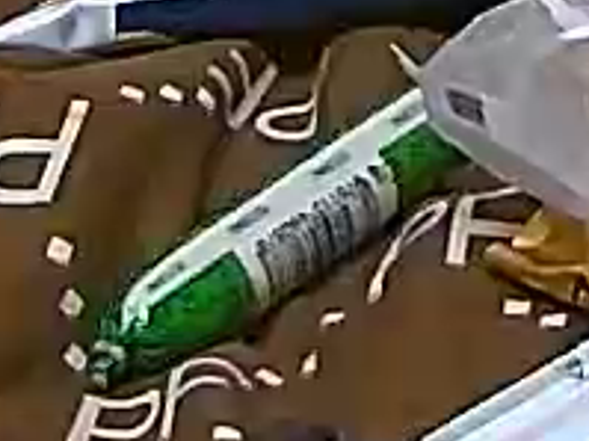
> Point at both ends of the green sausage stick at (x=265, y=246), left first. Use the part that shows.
(x=89, y=370) and (x=443, y=123)
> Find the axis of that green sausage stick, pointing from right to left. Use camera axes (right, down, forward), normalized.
(-0.72, 0.49, -0.50)
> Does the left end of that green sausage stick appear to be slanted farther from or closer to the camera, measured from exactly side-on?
Closer to the camera
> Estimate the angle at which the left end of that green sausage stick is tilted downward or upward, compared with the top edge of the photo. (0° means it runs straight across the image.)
35 degrees downward
